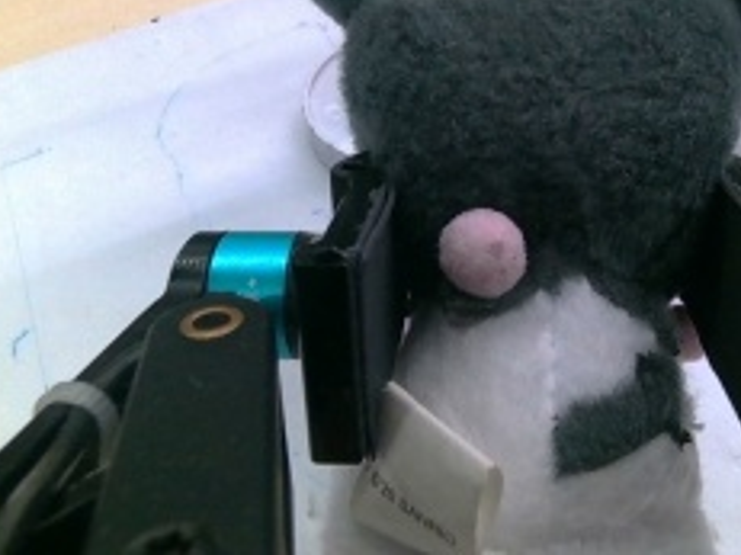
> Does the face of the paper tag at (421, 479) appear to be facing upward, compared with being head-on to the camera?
No.
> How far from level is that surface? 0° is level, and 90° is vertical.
45 degrees.
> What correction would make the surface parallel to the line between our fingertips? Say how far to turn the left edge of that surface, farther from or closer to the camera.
Turn it 29 degrees closer to the camera.
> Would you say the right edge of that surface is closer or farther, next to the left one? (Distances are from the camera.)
Closer.
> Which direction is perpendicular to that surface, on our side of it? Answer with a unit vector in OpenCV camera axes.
x=-0.62, y=0.13, z=-0.78
